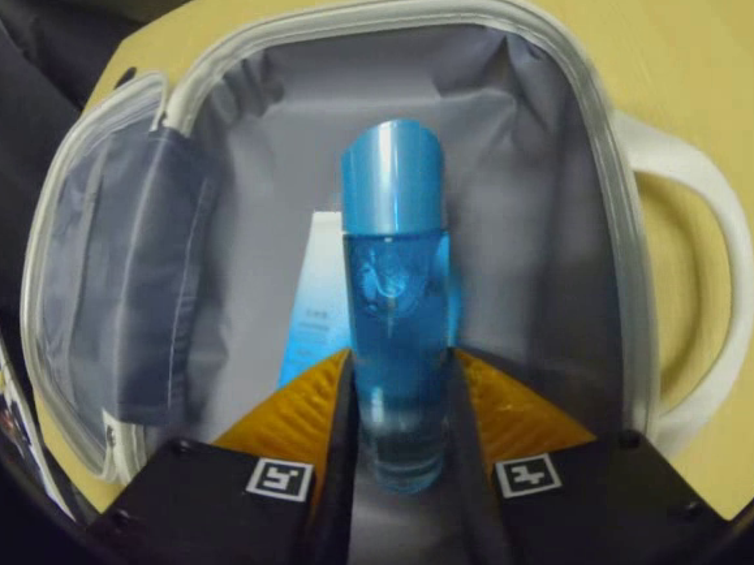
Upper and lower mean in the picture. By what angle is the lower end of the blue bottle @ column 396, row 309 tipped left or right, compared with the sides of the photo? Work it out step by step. Ends: lower column 412, row 492; upper column 383, row 120
Result: 5° right
